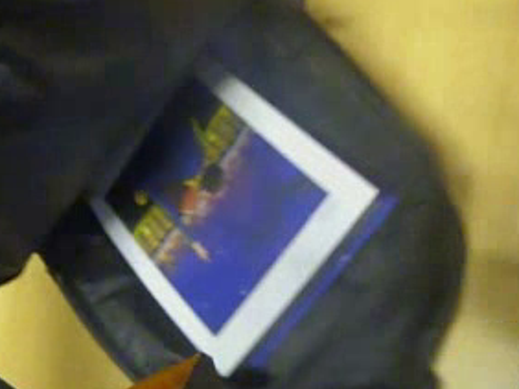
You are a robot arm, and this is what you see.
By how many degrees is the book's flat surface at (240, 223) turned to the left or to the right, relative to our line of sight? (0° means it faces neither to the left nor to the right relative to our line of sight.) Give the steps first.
Normal (right, down, forward): (-0.56, -0.07, -0.83)
Result: To the left by 36°.
